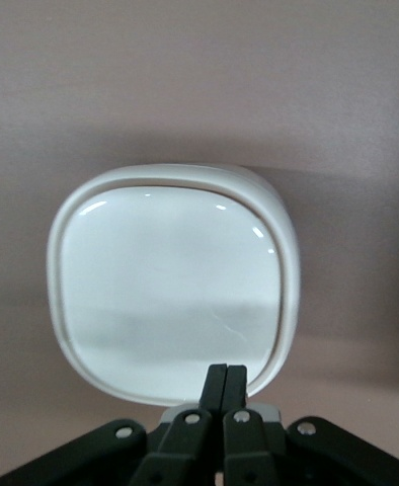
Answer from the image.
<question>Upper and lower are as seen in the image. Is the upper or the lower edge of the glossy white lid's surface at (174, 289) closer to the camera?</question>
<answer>The upper edge</answer>
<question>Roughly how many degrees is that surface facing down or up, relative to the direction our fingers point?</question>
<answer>5 degrees down</answer>
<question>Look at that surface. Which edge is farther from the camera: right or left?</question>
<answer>The left edge</answer>
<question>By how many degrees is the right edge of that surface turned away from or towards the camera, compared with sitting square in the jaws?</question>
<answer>2 degrees towards the camera</answer>
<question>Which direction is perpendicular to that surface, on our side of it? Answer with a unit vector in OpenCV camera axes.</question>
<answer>(-0.17, 0.21, -0.96)</answer>
